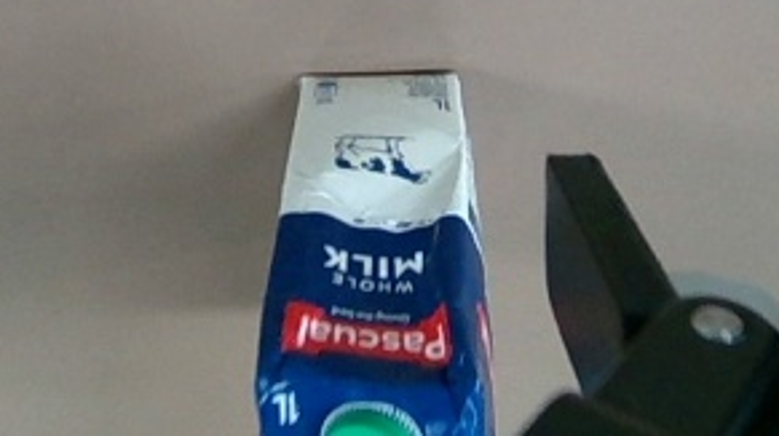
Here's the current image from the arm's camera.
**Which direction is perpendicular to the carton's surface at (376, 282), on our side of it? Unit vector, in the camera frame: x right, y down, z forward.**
x=0.01, y=-0.77, z=-0.64

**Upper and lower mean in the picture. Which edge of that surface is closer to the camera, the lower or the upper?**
Lower

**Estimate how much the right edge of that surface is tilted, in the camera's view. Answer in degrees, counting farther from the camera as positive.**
0

